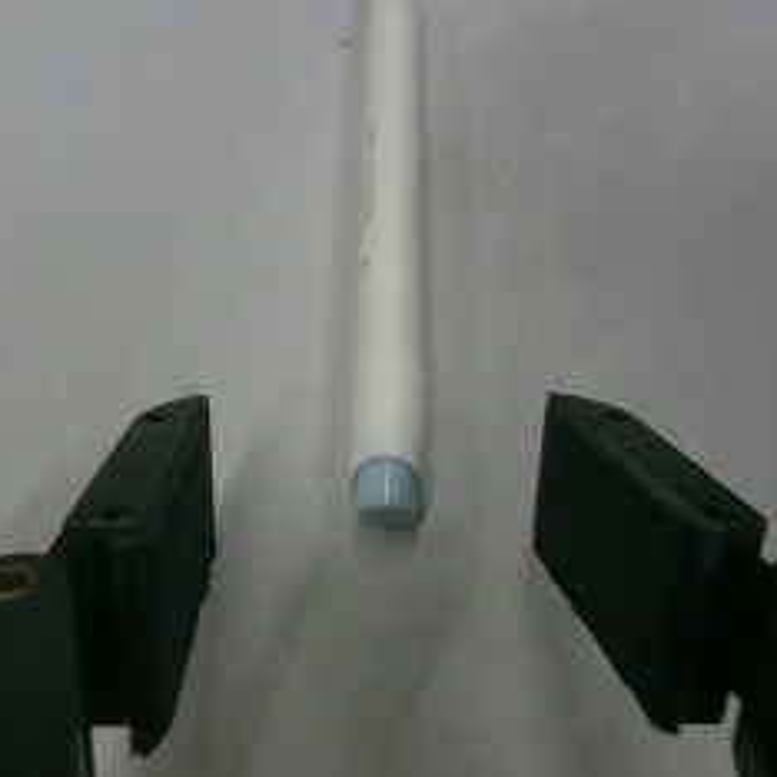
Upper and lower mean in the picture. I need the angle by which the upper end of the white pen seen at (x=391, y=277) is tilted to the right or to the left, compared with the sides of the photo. 1° right
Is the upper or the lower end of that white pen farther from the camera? upper
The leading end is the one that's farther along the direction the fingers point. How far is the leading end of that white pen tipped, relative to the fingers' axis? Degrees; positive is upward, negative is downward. 43
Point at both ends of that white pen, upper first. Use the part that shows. (x=393, y=0) and (x=388, y=526)
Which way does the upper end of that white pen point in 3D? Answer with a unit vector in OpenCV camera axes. x=0.01, y=-0.86, z=0.51
